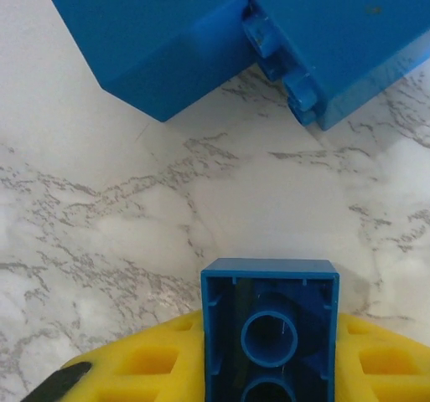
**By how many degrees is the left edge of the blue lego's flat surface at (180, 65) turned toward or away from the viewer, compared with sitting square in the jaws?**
Toward the viewer by 30°

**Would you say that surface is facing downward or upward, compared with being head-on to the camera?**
Downward

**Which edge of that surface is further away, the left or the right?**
The right edge

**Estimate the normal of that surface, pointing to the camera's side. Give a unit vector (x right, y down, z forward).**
(0.48, 0.86, -0.16)

